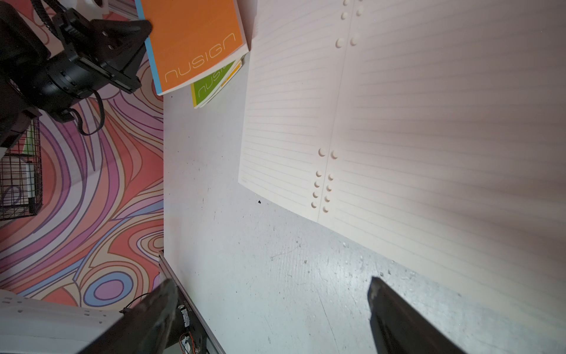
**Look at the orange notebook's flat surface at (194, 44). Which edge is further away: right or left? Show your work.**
Normal (right, down, forward): (-0.25, 0.02, -0.97)
Result: Left.

